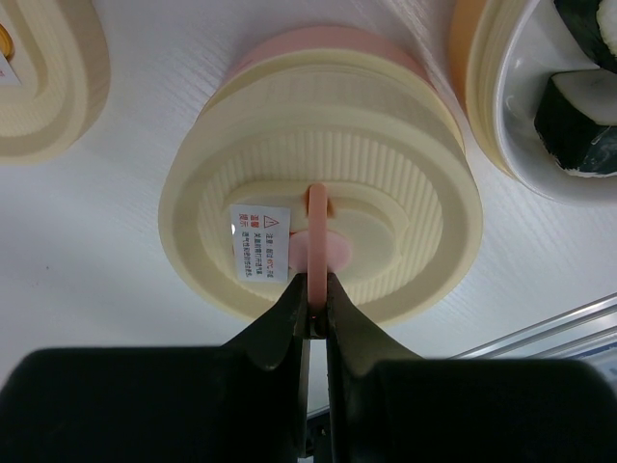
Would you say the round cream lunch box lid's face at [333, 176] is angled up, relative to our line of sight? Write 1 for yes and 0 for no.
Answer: 0
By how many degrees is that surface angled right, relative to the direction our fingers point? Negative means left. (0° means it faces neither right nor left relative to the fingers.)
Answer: 1
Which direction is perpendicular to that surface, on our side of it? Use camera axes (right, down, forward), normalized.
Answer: (-0.01, 0.69, -0.73)
